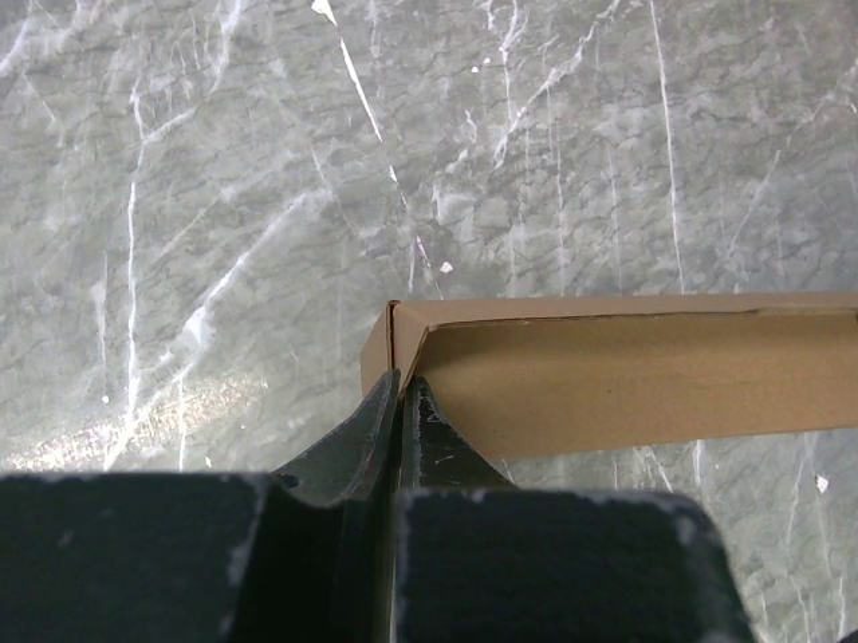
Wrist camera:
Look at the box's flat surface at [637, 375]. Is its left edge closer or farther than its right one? Closer
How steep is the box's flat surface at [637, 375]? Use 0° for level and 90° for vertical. 10 deg
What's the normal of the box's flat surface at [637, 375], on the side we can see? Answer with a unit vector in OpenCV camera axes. (0.21, -0.05, -0.98)
